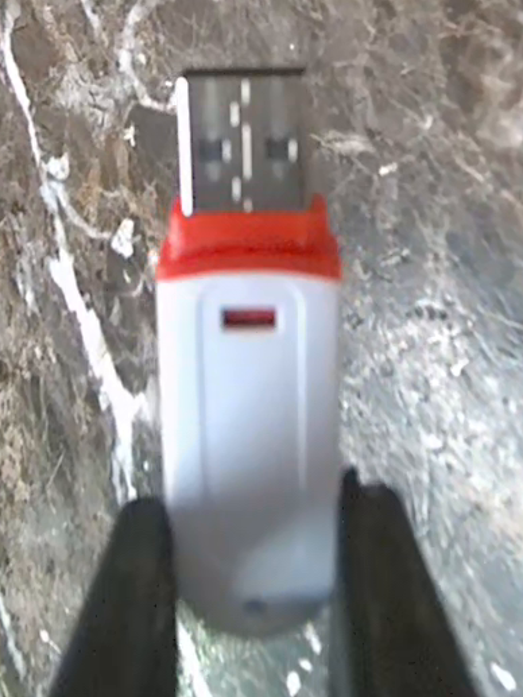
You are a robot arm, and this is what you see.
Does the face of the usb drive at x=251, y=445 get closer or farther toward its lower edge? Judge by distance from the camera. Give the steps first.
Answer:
Normal (right, down, forward): [-0.12, 0.50, -0.86]
Result: farther
